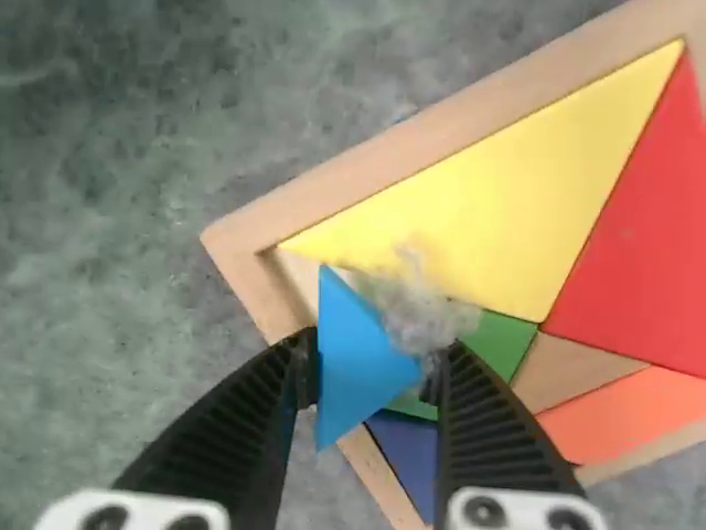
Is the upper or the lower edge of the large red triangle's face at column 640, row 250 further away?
lower

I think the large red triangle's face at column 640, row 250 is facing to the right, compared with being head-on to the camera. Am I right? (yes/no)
yes

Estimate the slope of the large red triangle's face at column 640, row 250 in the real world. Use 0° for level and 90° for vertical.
3°

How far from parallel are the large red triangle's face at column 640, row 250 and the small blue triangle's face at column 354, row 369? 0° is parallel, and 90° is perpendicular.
16°

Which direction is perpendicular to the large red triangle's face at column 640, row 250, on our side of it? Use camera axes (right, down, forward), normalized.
(0.13, 0.36, -0.92)

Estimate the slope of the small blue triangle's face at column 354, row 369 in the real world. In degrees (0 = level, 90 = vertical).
14°

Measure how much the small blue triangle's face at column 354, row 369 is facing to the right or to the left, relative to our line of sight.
7° left

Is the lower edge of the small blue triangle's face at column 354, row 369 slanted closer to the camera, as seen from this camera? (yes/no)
no

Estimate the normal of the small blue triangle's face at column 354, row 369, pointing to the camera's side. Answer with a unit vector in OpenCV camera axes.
(-0.11, 0.24, -0.96)

